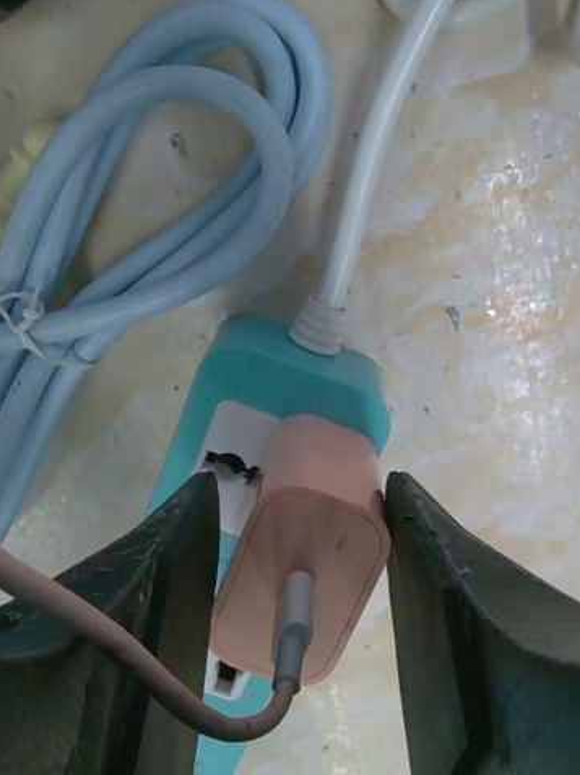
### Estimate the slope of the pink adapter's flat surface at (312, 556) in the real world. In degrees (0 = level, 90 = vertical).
6°

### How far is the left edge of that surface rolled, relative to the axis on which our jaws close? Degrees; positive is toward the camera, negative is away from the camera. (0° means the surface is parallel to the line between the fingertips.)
-3

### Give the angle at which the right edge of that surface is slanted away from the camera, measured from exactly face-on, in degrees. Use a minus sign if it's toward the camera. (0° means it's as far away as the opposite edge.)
-3

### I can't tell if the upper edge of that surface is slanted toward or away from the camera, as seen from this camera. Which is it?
Toward

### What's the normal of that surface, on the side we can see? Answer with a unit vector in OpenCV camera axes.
x=-0.08, y=0.20, z=-0.98

